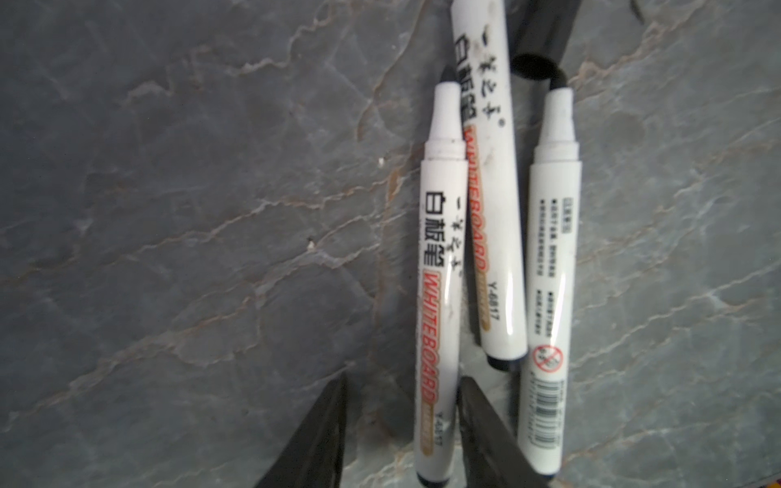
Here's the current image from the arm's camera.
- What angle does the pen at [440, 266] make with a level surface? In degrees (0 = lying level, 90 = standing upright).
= 1 degree.
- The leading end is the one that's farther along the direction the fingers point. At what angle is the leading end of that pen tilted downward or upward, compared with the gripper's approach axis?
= 73 degrees up.
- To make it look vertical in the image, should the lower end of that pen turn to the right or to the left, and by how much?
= Turn it 3 degrees right.
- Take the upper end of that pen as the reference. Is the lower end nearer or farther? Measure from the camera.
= Farther.
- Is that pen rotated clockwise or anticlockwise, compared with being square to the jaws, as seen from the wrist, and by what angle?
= 1 degree clockwise.
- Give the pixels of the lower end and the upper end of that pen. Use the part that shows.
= [431, 487] and [449, 67]
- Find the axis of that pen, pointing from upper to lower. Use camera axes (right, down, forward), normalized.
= [-0.02, 0.98, 0.17]
